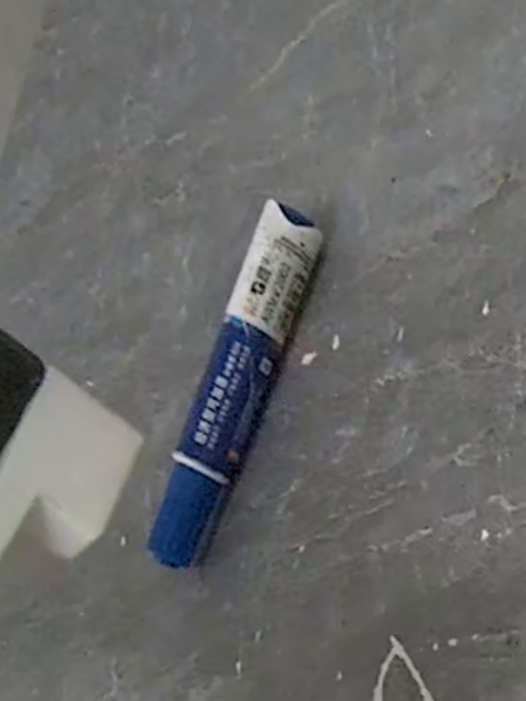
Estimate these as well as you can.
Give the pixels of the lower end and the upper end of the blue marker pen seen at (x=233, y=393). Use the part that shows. (x=169, y=567) and (x=300, y=213)
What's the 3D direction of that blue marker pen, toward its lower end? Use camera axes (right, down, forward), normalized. (-0.42, 0.89, -0.17)
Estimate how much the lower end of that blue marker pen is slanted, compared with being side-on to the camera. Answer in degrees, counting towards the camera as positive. 8
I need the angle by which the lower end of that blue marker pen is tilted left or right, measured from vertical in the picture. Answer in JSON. {"direction": "left", "degrees": 20}
